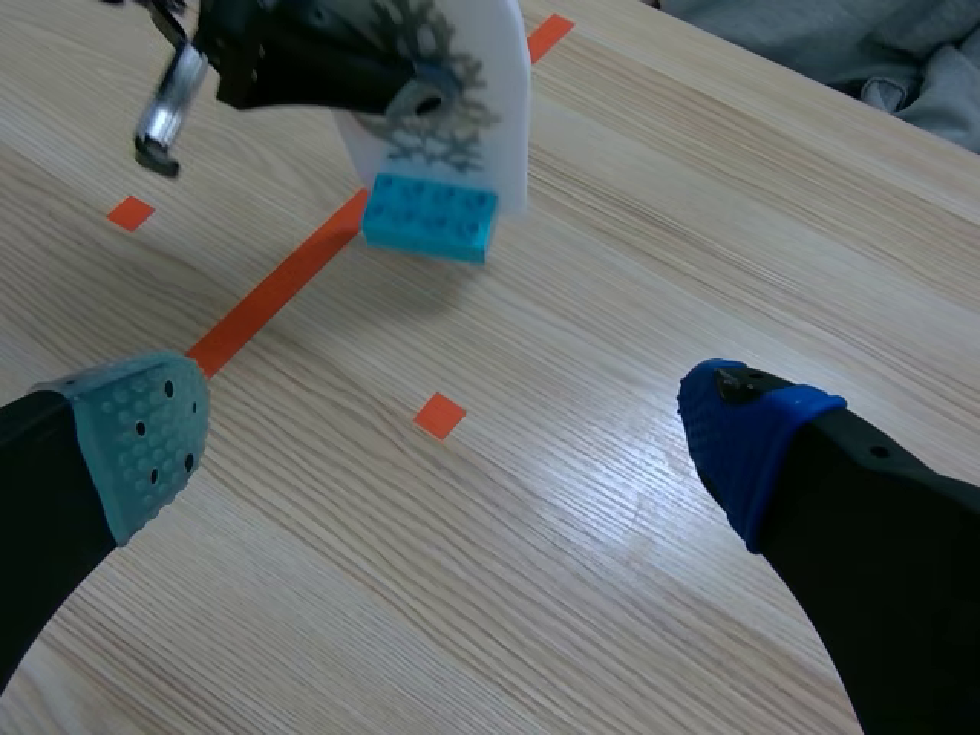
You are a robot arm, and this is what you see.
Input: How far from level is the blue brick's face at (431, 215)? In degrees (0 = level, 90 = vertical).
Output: 13°
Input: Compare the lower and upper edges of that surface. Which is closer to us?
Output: the lower edge
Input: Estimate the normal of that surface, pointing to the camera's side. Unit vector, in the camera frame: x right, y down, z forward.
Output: (-0.02, -0.26, -0.96)
